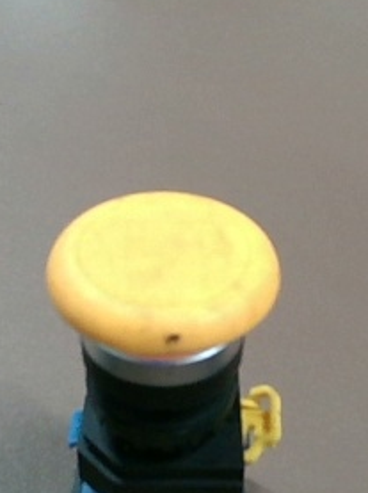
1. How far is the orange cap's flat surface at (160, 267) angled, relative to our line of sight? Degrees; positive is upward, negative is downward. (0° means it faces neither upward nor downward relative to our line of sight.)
47
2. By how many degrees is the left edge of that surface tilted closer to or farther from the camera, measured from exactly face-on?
0 deg
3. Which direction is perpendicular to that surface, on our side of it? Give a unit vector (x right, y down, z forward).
[0.02, -0.75, -0.66]
